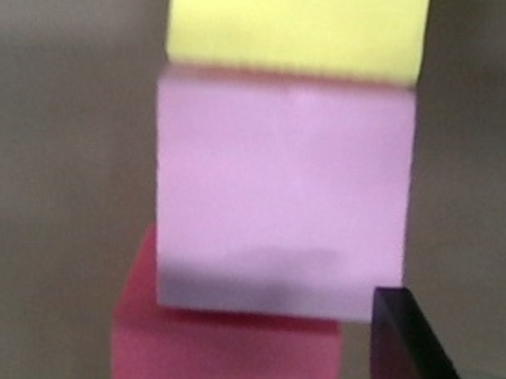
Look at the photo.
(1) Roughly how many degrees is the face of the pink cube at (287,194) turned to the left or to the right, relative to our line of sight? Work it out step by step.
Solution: Normal (right, down, forward): [-0.04, 0.38, -0.92]
Result: 0 deg
